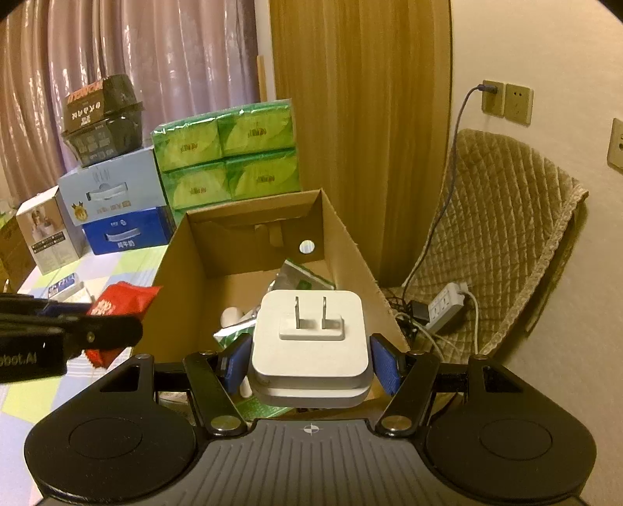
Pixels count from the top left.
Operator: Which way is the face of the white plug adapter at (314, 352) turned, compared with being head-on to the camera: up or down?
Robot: Up
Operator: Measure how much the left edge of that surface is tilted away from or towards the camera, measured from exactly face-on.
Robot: Towards by 1°
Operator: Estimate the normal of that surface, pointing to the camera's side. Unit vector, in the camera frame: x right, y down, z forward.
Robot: (0.00, -0.78, -0.62)
